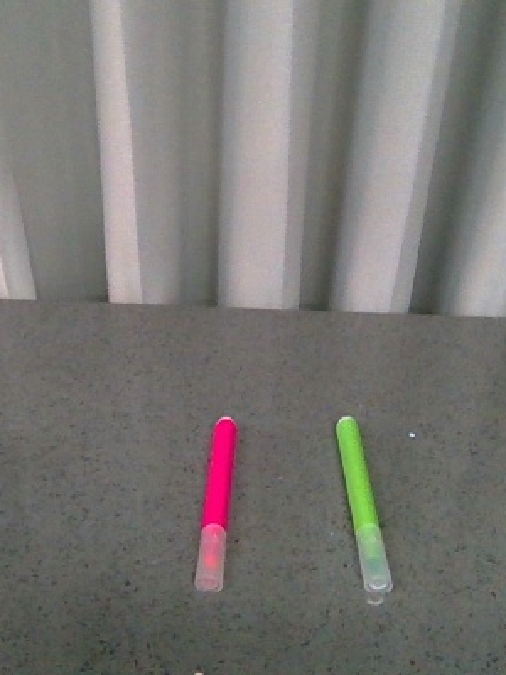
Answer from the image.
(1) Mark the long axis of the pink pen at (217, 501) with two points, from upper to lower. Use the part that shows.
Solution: (226, 417) and (208, 591)
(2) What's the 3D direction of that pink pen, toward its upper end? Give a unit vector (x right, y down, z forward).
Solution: x=0.04, y=-0.58, z=0.82
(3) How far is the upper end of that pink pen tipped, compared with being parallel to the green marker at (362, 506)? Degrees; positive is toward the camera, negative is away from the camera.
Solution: 0
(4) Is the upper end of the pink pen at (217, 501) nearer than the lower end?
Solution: no
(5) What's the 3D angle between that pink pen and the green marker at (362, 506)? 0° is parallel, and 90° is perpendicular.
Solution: 3°
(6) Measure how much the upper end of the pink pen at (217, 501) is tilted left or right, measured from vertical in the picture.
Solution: right by 6°
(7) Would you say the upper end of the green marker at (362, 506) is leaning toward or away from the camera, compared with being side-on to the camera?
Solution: away
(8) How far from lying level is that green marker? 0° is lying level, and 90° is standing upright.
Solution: 1°
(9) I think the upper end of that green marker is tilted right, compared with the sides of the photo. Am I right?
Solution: no
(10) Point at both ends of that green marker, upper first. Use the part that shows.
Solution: (344, 417) and (381, 603)
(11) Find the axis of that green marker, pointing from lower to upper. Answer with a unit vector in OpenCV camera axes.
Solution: x=-0.02, y=-0.58, z=0.82
